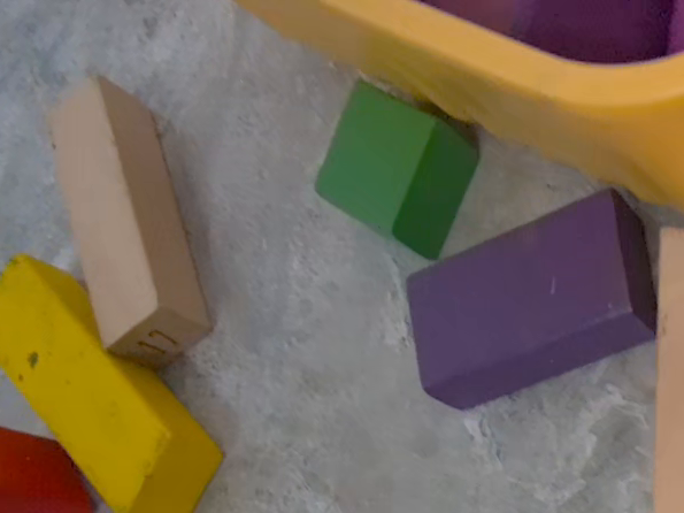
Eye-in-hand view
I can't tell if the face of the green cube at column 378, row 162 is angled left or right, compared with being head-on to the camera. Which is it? left
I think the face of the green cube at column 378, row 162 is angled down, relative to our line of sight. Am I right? no
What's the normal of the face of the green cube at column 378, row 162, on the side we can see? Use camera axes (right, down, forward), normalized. x=-0.74, y=-0.31, z=-0.60
